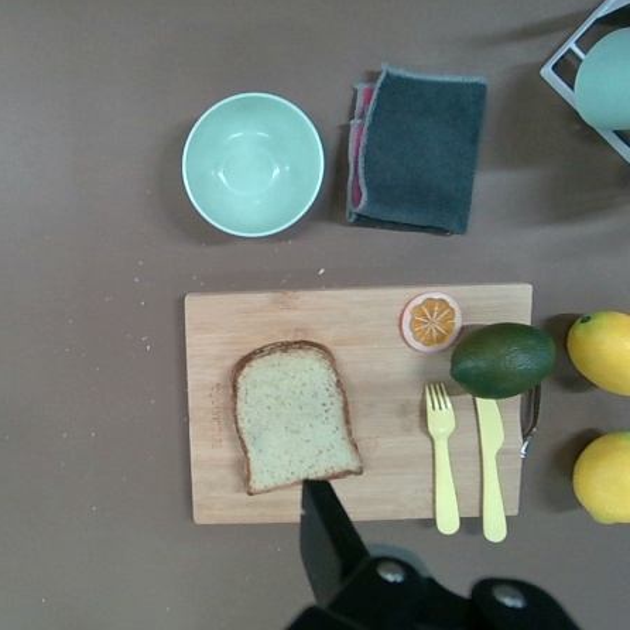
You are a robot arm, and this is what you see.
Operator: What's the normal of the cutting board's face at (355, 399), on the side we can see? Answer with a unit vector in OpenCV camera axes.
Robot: [0.20, 0.20, -0.96]
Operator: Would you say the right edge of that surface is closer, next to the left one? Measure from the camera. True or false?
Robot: false
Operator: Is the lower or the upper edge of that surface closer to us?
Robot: the upper edge
